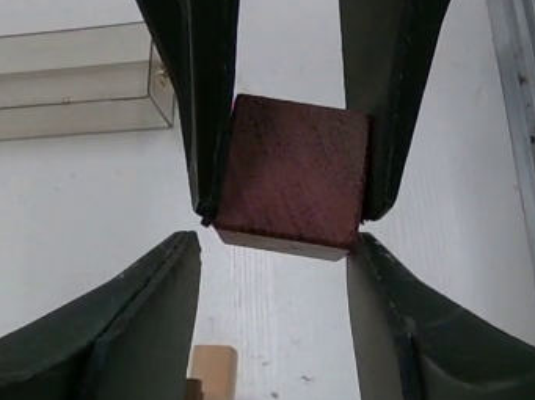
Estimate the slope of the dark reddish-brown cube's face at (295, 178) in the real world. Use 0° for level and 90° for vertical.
13°.

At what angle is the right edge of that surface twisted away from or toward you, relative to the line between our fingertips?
3° away.

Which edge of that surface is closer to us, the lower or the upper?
Lower.

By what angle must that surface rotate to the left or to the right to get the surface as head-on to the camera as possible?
Turn it 3° left.

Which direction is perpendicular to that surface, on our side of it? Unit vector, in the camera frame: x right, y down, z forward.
(0.01, -0.19, -0.98)

